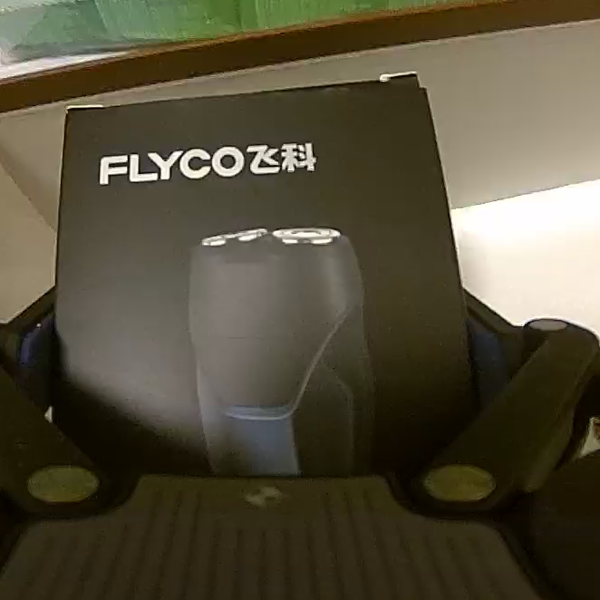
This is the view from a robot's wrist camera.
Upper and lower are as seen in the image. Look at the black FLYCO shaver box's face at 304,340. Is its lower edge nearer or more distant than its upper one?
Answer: nearer
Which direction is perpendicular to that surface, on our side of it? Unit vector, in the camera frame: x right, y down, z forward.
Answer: x=0.02, y=-0.21, z=-0.98
